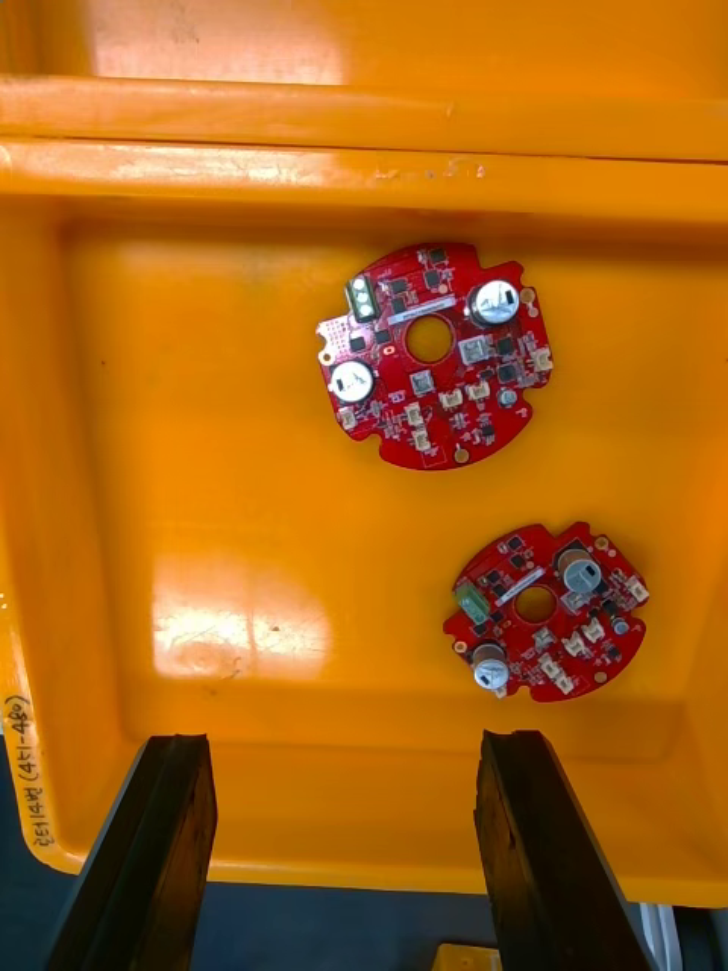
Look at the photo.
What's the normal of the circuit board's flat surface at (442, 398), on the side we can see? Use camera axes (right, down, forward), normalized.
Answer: [-0.03, 0.19, -0.98]
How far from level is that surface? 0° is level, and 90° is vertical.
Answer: 10 deg
